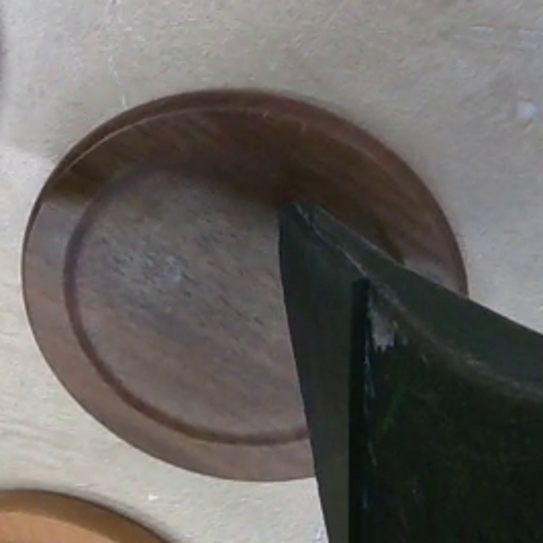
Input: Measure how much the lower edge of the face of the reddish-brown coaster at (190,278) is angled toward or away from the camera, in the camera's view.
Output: away from the camera by 32 degrees
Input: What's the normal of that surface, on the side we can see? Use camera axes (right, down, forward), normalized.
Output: [-0.06, 0.51, -0.86]
